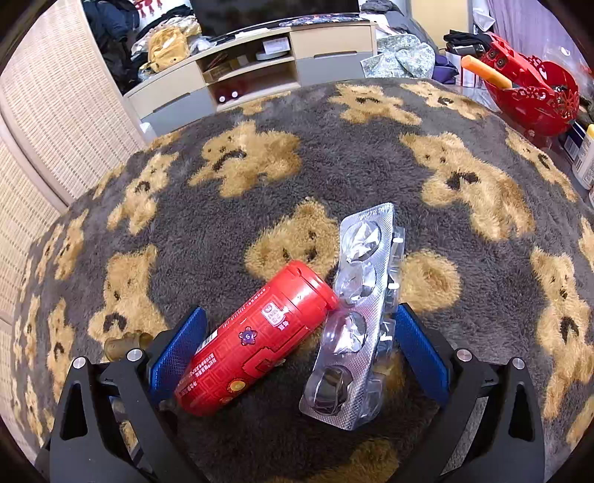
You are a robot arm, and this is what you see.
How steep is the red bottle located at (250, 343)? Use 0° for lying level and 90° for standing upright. 2 degrees
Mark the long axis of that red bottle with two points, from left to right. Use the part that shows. (181, 406) and (317, 275)
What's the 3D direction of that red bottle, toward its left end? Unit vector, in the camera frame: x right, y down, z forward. [-0.69, 0.68, -0.25]
